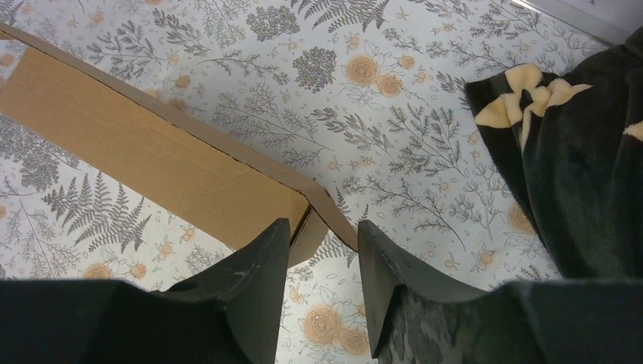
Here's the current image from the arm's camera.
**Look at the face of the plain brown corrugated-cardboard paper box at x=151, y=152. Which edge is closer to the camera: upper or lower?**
lower

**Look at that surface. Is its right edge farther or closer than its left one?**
closer

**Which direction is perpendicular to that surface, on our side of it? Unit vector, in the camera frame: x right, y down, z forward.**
x=-0.14, y=-0.08, z=-0.99

